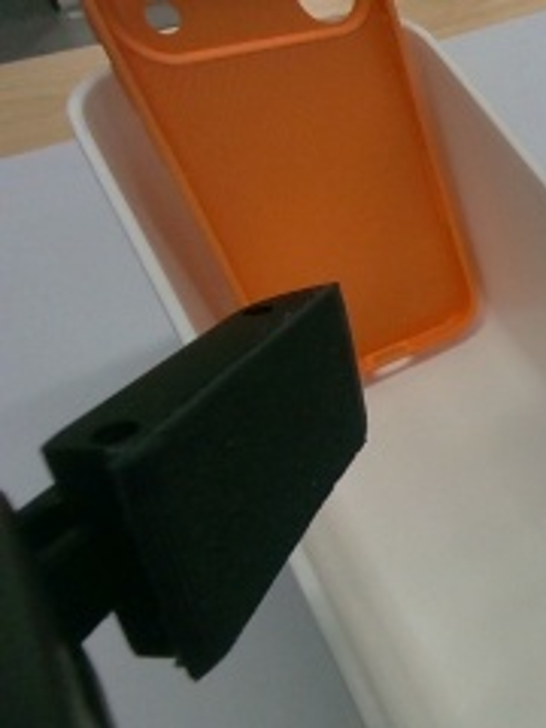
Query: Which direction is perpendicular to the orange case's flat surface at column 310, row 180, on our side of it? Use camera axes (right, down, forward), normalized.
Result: [0.09, 0.41, -0.91]
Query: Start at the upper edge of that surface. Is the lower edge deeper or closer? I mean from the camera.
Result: Deeper.
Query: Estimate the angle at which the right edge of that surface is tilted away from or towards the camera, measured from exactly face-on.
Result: 7° away from the camera.
